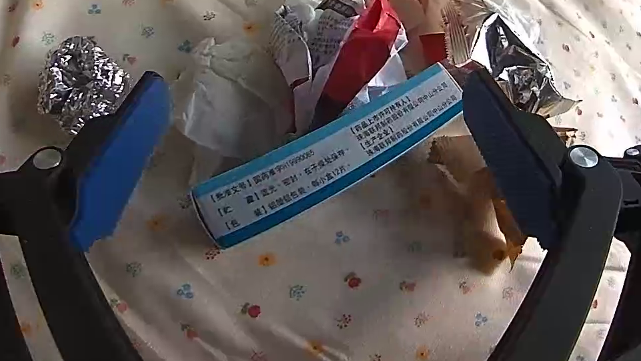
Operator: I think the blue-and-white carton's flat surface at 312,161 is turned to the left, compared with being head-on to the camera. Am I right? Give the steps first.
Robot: Normal (right, down, forward): (0.24, -0.16, -0.96)
Result: no
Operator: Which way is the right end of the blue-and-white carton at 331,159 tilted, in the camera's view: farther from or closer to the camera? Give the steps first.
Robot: Ends: right 453,78; left 202,226
Axis, left to right (right, down, forward): (0.81, -0.51, 0.29)
Result: farther
